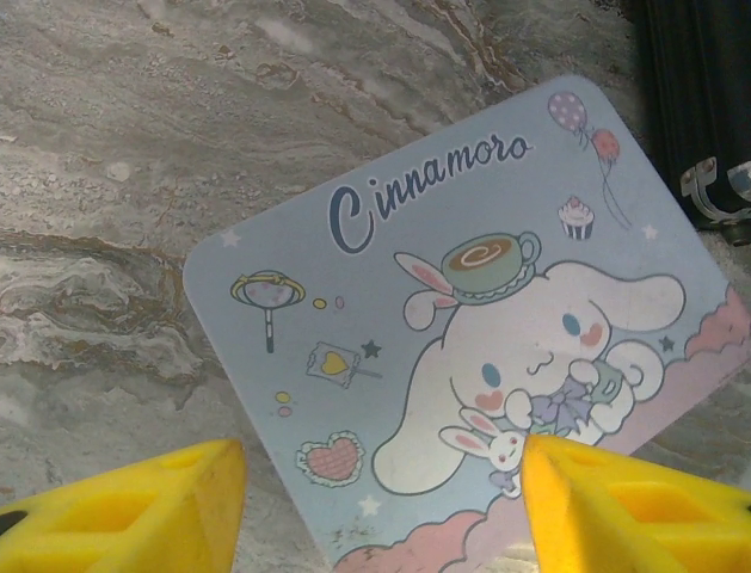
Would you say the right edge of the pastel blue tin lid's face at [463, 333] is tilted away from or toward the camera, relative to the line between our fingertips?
Away from the camera.
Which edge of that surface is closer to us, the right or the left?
The left edge.
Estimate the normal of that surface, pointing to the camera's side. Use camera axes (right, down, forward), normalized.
[0.13, -0.22, -0.97]
